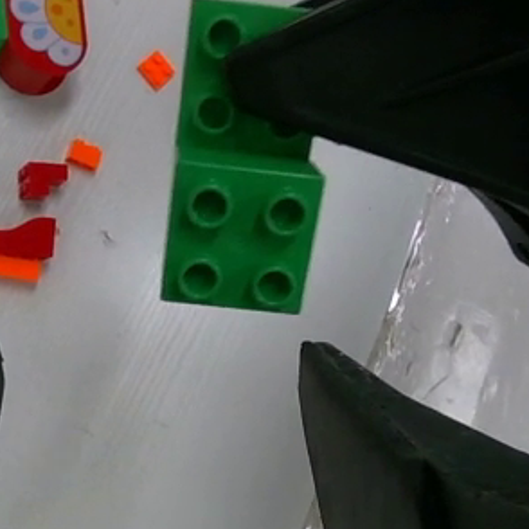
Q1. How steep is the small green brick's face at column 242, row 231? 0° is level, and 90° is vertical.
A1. 33 deg.

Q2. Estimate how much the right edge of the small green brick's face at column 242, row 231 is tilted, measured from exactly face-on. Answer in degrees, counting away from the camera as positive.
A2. 6

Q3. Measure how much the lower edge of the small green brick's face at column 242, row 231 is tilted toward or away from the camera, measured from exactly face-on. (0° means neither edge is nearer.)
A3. 14 deg away.

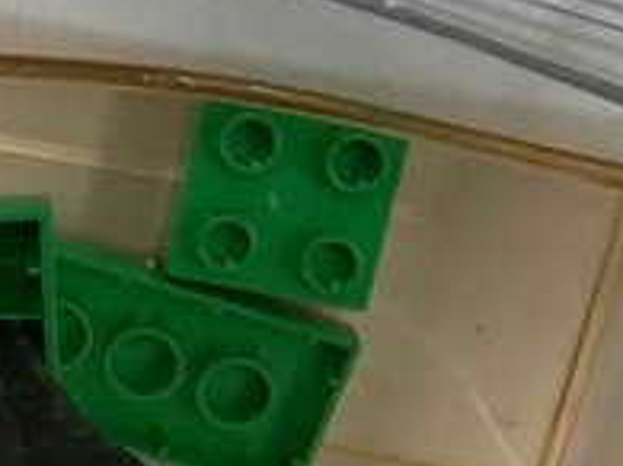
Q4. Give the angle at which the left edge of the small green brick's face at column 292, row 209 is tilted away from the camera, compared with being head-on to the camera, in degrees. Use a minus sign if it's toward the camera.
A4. -5

